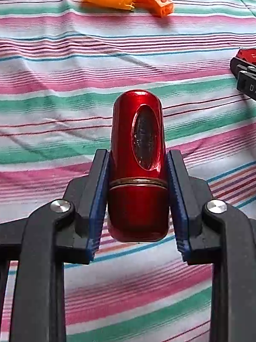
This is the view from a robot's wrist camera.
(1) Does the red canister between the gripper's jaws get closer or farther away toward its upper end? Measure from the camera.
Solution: farther away
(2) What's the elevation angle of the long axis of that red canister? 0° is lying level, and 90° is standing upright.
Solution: 6°
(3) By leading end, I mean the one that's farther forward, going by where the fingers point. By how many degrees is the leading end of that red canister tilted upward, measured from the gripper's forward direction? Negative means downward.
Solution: 39
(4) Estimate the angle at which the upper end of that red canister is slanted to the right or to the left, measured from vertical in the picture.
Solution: 0°
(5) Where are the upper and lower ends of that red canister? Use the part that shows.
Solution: column 139, row 89 and column 138, row 242
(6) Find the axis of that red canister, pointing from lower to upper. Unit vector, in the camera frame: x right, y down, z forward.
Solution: (0.02, -0.95, 0.30)
